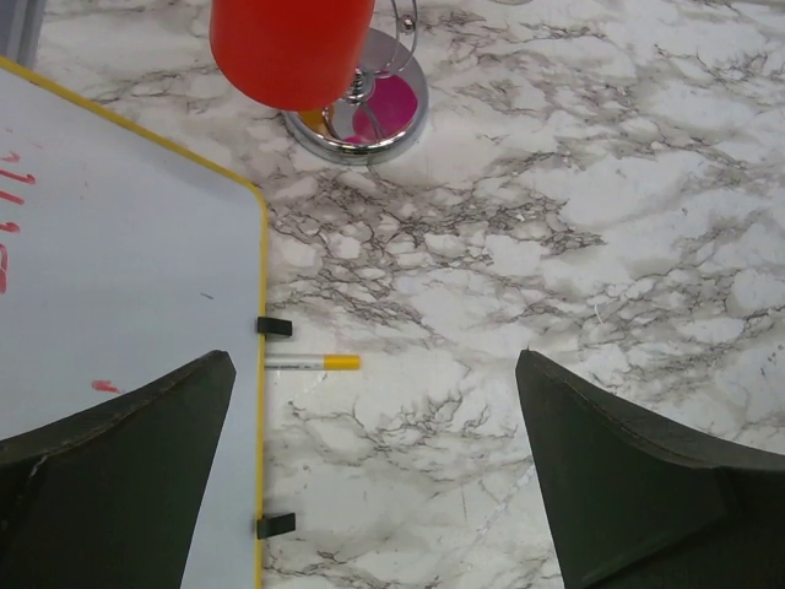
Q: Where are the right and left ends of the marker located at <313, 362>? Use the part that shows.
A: <360, 362> and <265, 362>
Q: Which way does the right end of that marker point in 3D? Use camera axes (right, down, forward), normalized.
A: [0.99, 0.02, 0.16]
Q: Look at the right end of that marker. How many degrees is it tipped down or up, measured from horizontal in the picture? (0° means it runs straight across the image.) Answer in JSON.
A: {"direction": "none", "degrees": 0}
